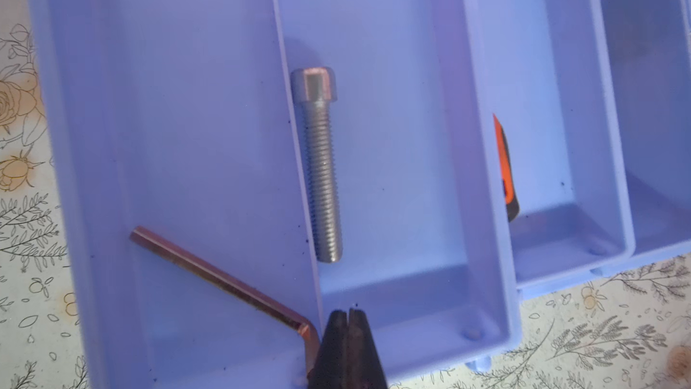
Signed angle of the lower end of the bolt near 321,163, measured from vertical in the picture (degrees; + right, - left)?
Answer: 4
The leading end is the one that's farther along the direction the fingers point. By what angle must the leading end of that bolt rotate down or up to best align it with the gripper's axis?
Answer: turn it down by 67°
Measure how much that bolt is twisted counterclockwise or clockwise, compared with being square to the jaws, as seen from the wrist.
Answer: counterclockwise by 5°
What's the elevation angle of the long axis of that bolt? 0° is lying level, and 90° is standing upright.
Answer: 5°
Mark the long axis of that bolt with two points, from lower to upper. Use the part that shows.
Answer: 328,263 and 313,67
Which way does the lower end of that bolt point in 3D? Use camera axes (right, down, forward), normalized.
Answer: x=0.08, y=0.97, z=0.22
